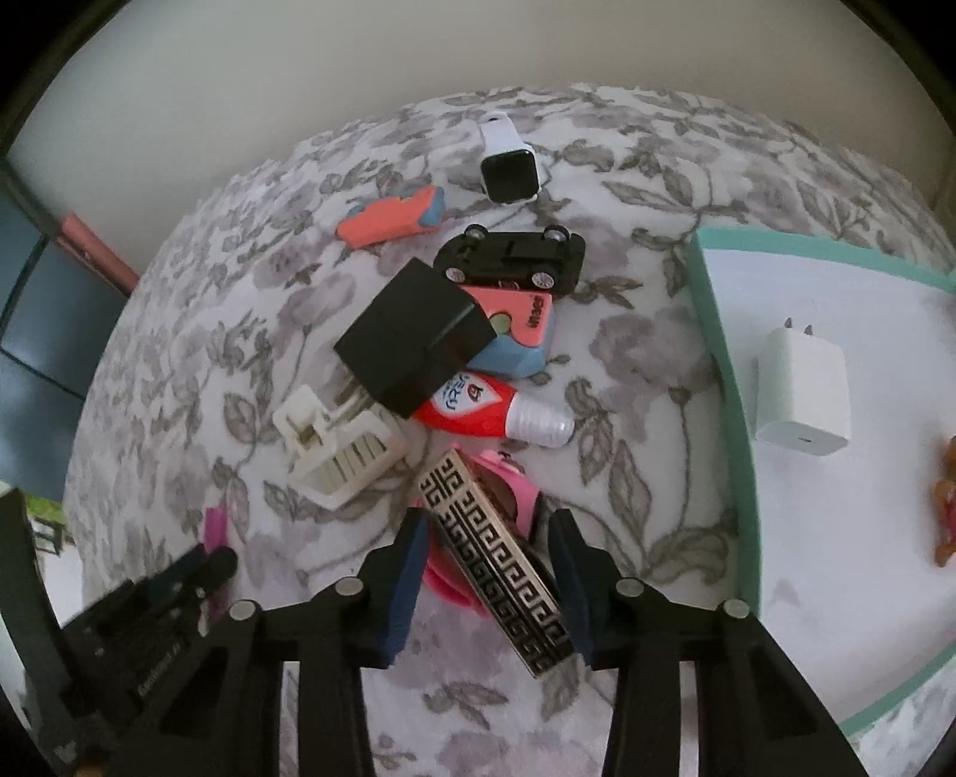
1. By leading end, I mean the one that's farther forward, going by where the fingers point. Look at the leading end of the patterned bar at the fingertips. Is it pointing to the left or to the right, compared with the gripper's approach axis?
left
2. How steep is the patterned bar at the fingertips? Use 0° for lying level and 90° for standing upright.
5°
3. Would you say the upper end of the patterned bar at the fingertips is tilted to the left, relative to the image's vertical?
yes
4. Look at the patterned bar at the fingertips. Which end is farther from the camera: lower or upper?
upper
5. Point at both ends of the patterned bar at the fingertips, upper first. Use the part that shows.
[433, 458] and [557, 665]
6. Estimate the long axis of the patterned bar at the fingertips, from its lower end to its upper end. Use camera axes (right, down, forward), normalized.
(-0.48, -0.68, 0.55)
